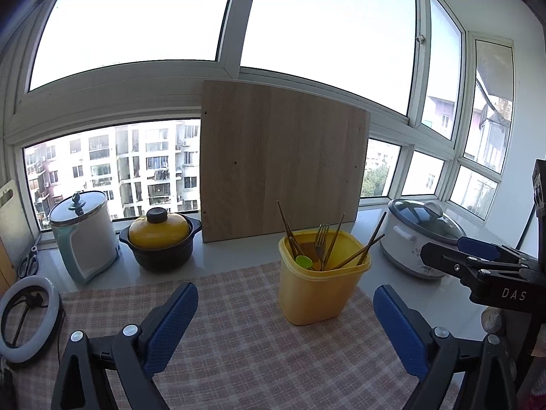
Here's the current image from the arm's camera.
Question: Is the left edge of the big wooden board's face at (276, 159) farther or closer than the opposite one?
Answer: closer

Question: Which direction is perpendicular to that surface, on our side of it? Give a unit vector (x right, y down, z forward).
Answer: [0.43, 0.29, -0.86]

